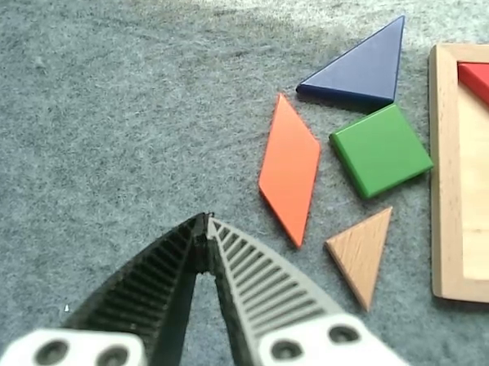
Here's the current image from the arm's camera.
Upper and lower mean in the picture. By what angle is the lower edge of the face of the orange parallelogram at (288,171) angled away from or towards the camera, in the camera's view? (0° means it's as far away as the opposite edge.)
towards by 11 degrees

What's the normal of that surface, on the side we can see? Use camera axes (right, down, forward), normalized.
x=-0.04, y=-0.16, z=-0.99

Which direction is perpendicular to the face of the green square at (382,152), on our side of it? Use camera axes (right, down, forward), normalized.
x=-0.03, y=-0.16, z=-0.99

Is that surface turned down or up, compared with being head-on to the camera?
up

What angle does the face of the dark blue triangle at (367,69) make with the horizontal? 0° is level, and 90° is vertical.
0 degrees

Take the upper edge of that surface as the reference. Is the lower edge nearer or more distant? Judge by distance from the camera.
nearer

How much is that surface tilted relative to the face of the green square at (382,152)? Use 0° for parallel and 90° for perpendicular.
0 degrees

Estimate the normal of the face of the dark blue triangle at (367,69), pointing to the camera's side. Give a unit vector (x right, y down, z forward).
x=-0.03, y=-0.16, z=-0.99

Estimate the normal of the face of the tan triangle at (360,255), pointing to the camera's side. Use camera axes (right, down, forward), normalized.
x=-0.02, y=-0.16, z=-0.99

